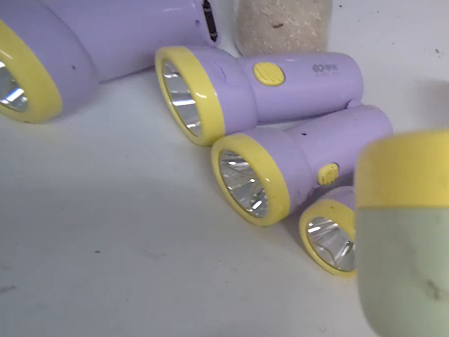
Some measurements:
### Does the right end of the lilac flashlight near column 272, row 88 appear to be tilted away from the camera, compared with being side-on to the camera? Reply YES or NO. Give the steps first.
Ends: right column 362, row 80; left column 164, row 98
Axis, left to right (right, down, forward): [0.87, -0.31, 0.38]
Result: YES

